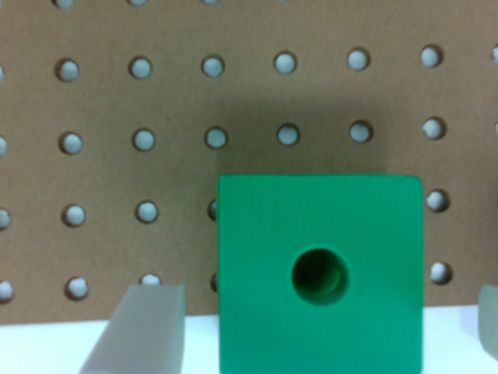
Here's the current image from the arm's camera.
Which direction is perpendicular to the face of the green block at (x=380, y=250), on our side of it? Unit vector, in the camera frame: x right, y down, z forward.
[0.06, 0.06, -1.00]

